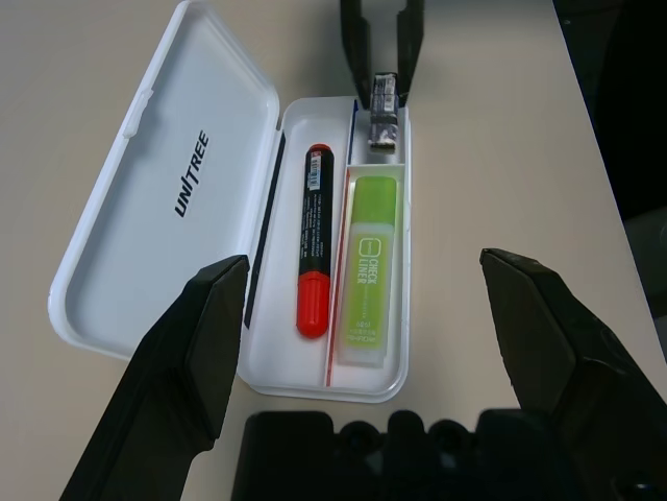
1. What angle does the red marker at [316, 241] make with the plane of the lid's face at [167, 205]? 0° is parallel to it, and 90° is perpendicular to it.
5°
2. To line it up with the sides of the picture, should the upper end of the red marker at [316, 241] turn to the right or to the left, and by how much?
turn it to the left by 3°
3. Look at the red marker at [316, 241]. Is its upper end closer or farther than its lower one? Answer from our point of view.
farther
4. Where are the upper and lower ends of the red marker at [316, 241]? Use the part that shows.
[321, 144] and [311, 337]
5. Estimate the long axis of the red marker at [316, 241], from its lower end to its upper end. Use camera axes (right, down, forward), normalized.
x=0.03, y=-0.88, z=0.47
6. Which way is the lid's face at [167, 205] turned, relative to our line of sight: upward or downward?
upward
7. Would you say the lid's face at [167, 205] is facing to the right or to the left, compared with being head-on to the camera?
to the right
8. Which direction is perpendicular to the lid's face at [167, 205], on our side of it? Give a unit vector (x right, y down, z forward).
x=0.89, y=-0.10, z=-0.44
